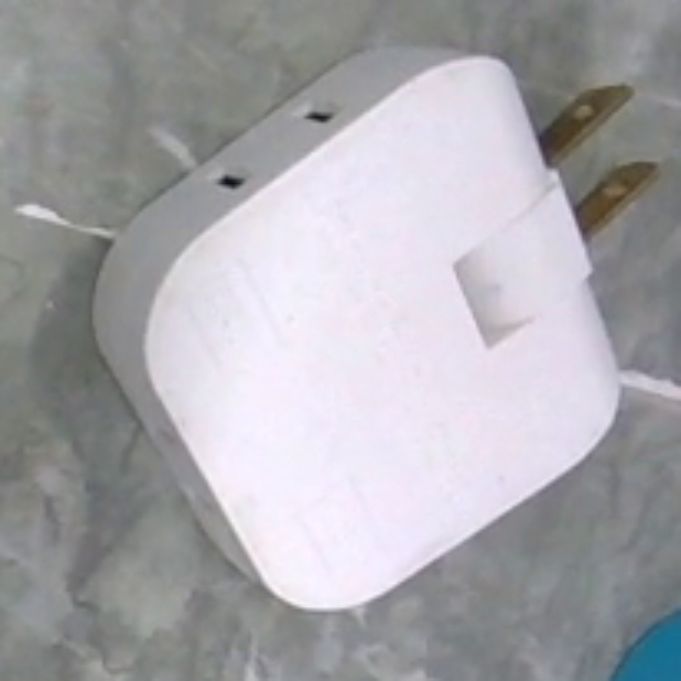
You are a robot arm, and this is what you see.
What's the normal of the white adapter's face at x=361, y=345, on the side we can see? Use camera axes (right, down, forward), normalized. x=0.54, y=0.28, z=-0.79
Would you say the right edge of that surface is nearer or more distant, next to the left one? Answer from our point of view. More distant
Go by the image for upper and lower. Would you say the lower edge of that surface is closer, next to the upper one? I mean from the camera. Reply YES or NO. NO
